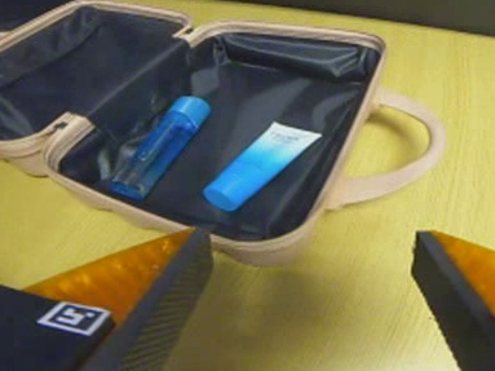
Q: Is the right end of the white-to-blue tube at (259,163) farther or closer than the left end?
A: Farther
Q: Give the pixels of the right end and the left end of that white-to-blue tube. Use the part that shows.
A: (307,122) and (212,204)
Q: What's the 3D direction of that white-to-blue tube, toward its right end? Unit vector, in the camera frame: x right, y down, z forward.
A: x=0.63, y=-0.63, z=0.46
